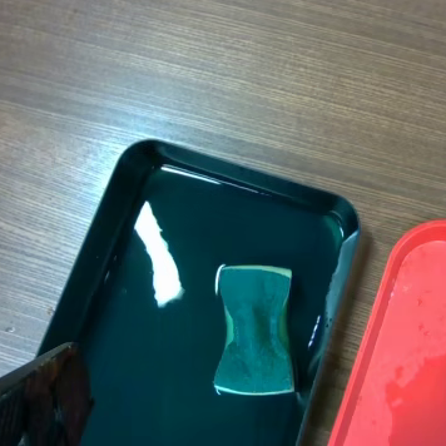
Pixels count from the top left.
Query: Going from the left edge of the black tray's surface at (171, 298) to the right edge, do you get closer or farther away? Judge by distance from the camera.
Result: closer
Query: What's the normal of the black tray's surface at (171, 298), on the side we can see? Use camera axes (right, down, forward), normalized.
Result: [-0.17, -0.19, -0.97]
